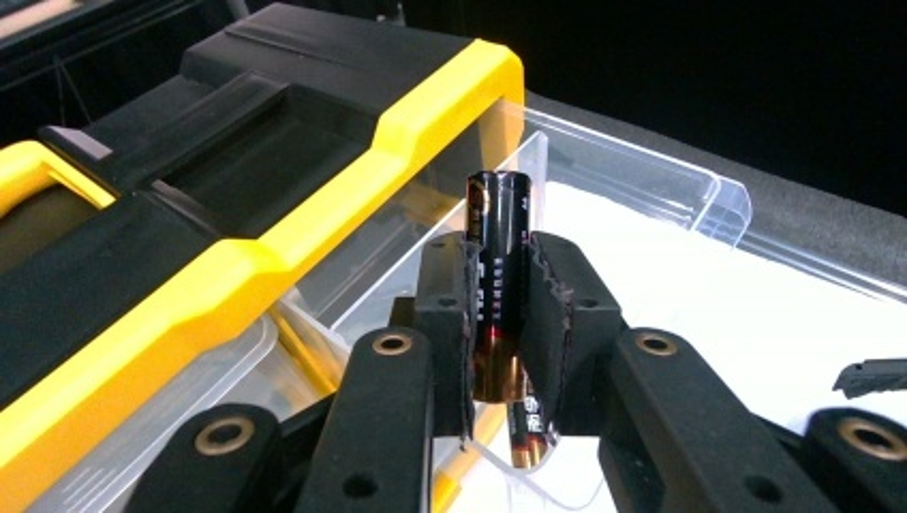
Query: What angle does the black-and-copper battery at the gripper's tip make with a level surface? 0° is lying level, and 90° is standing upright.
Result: 41 degrees
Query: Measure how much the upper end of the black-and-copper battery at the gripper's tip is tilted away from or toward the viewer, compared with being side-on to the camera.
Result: 5 degrees toward
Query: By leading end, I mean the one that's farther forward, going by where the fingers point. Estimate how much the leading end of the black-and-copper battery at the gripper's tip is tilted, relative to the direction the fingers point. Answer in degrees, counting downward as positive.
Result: -73
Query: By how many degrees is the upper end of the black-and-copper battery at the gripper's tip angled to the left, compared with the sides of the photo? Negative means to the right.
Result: -1
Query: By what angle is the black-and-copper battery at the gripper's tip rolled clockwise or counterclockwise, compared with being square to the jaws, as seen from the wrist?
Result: 1 degree CW
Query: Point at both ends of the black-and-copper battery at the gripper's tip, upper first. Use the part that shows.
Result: [503, 171] and [497, 401]
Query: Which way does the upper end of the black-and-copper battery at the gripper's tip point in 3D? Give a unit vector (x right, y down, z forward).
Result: x=0.02, y=-1.00, z=-0.02
